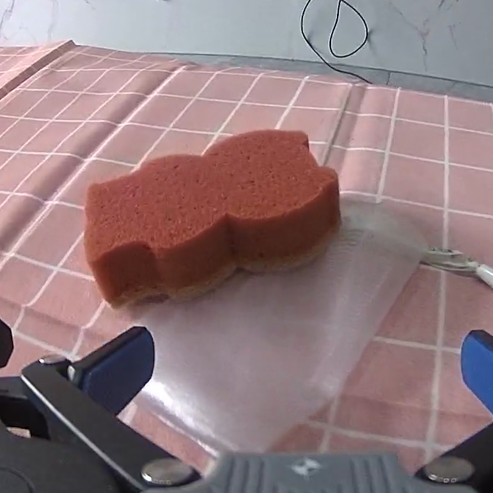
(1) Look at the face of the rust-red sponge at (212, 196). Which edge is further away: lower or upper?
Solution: upper
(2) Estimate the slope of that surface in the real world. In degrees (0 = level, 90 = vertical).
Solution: 4°
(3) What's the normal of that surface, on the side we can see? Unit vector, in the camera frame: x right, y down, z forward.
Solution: x=-0.15, y=-0.71, z=-0.68
